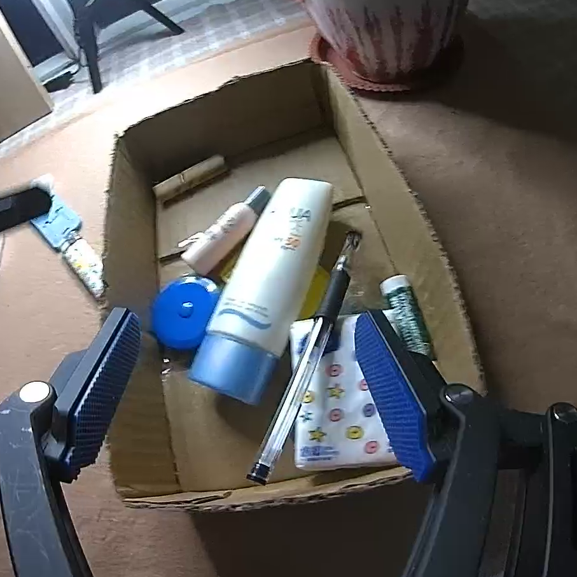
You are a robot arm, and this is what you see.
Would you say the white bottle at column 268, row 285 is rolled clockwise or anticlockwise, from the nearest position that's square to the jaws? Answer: clockwise
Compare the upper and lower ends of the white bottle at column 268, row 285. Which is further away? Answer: upper
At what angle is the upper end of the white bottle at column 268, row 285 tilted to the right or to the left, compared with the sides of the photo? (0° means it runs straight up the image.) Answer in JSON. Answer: {"direction": "right", "degrees": 24}
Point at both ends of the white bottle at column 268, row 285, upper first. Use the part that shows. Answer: column 314, row 177 and column 219, row 392
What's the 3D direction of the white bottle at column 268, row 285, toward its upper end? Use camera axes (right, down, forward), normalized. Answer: (0.36, -0.87, 0.34)
